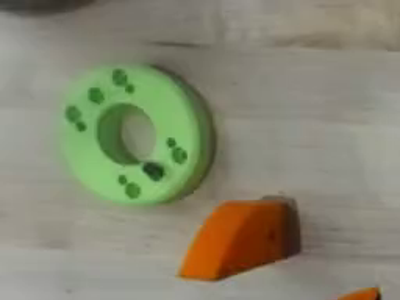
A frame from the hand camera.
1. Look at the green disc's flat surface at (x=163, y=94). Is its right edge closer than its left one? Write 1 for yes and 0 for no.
1
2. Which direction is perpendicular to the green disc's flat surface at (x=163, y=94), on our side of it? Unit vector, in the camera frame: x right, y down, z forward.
[-0.49, -0.03, -0.87]
